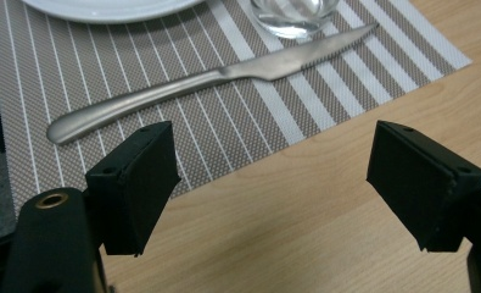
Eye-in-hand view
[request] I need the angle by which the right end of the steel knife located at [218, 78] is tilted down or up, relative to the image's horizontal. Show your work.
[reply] Ends: right [378, 34]; left [43, 128]
Result: 16° up
